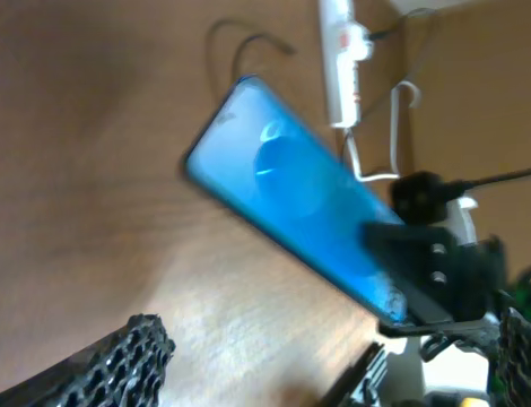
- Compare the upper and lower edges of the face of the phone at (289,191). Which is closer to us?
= lower
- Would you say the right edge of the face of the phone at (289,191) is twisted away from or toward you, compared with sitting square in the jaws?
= away
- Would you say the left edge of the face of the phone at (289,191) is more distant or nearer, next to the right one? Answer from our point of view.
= nearer
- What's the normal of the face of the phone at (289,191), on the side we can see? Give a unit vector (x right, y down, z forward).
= [0.58, -0.30, -0.75]
